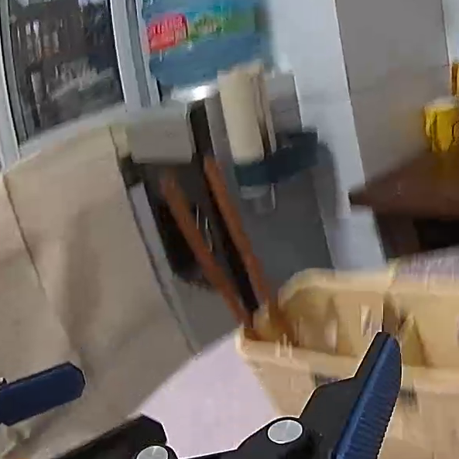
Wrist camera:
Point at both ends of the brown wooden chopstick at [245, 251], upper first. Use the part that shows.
[206, 155] and [290, 343]
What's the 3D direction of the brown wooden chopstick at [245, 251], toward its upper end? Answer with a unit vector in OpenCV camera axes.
[-0.41, -0.91, 0.00]
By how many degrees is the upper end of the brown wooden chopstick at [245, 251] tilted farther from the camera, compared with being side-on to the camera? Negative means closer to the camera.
-3
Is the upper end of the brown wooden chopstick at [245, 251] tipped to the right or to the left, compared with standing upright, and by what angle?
Left by 6 degrees
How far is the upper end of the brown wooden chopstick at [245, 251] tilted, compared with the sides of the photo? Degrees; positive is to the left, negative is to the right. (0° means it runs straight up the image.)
24
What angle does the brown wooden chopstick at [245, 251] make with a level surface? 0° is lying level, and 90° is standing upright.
72 degrees
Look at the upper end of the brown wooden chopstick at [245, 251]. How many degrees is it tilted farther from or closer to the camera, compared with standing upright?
Farther by 17 degrees
